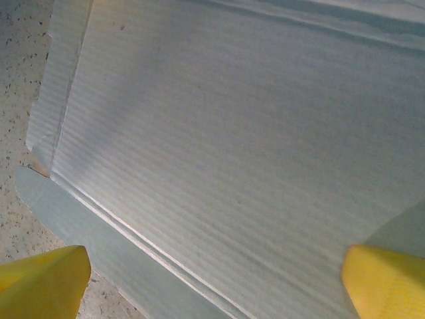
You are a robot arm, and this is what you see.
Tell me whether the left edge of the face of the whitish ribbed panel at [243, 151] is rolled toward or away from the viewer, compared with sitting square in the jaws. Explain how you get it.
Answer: Normal (right, down, forward): [-0.44, 0.03, -0.90]
Line between the fingertips: [1.00, -0.01, -0.01]
Result: away
